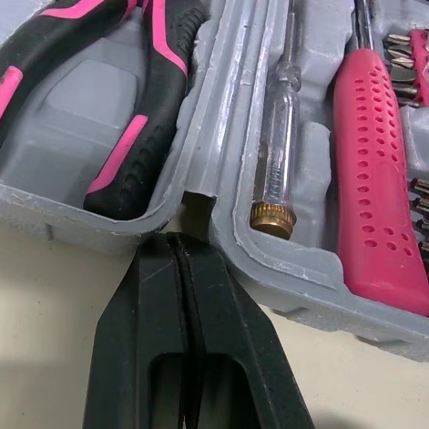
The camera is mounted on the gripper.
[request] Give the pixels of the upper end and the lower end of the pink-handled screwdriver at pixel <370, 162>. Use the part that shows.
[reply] <353, 1> and <387, 314>
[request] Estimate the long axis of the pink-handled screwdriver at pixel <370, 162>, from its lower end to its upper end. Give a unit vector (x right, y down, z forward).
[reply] x=0.15, y=-0.80, z=0.58
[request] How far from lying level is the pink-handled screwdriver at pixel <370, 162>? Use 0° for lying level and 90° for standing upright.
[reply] 0 degrees
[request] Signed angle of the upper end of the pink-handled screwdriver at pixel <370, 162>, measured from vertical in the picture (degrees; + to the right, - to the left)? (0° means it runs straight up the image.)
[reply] -6
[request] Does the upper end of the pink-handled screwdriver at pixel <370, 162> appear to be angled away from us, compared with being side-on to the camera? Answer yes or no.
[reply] Yes
